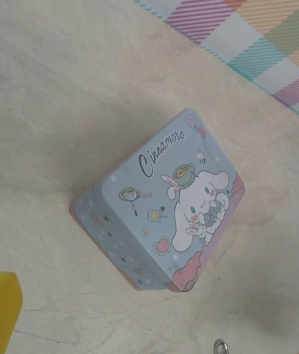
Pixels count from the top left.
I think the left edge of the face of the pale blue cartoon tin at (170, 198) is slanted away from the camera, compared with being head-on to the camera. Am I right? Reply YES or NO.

NO

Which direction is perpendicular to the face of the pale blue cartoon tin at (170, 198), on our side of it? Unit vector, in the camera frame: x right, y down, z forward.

[0.59, -0.30, -0.75]

